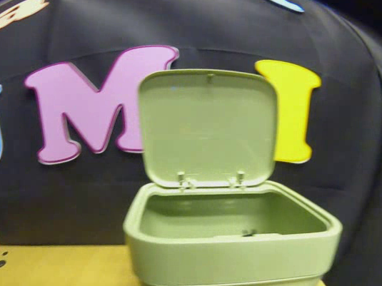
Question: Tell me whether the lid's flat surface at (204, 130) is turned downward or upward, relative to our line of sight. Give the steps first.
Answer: Normal (right, down, forward): (0.10, 0.21, -0.97)
Result: down

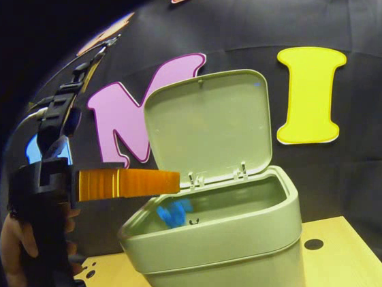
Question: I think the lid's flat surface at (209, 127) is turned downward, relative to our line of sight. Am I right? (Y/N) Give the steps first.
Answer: Normal (right, down, forward): (-0.20, 0.23, -0.95)
Result: Y

